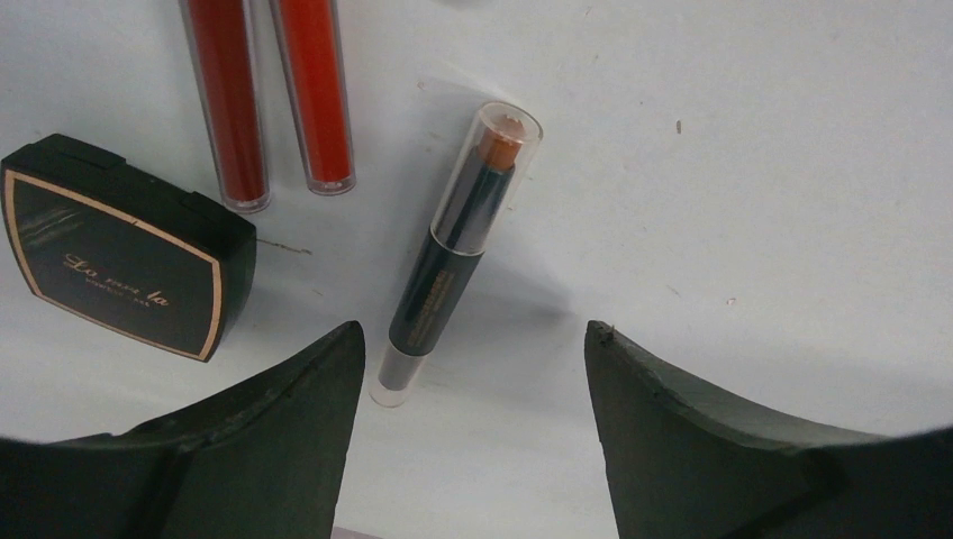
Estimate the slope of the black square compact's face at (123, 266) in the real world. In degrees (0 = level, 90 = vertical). 2°
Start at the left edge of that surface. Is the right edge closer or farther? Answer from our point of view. closer
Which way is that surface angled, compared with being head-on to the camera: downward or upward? downward
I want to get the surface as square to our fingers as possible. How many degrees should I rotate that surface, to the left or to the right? turn it to the right by 8°
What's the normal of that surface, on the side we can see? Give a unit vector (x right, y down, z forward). x=-0.13, y=0.64, z=-0.76
